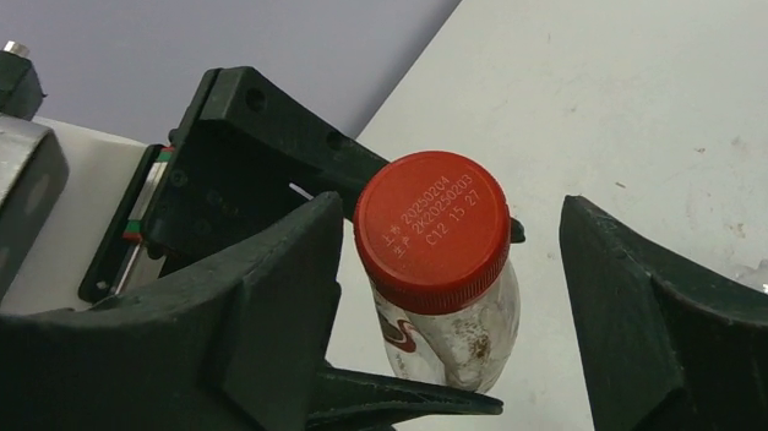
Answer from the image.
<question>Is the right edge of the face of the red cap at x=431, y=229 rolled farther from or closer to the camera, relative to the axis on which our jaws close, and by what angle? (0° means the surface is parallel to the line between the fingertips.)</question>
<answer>closer by 3°</answer>
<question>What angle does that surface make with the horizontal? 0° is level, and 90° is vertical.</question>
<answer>22°</answer>
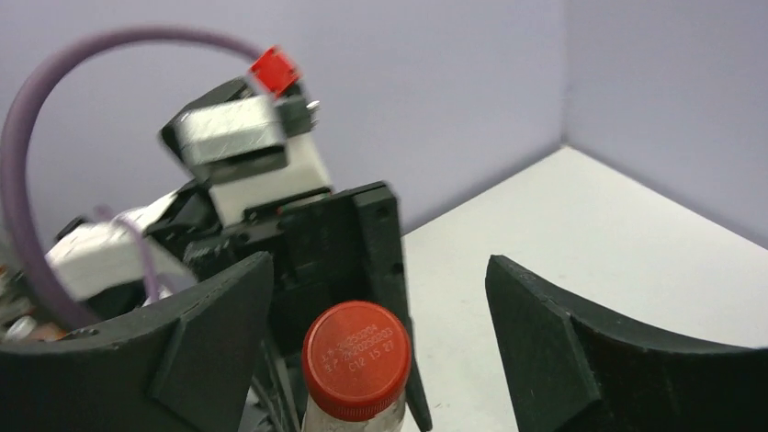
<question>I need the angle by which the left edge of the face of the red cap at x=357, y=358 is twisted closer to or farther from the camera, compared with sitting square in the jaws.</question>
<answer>closer by 2°</answer>
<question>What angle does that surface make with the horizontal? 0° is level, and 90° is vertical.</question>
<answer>22°</answer>
